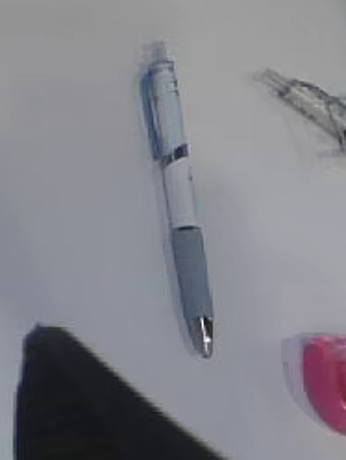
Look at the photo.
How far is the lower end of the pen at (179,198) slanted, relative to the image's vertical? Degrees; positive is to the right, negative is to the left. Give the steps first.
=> Ends: lower (206,357); upper (153,44)
Result: 10
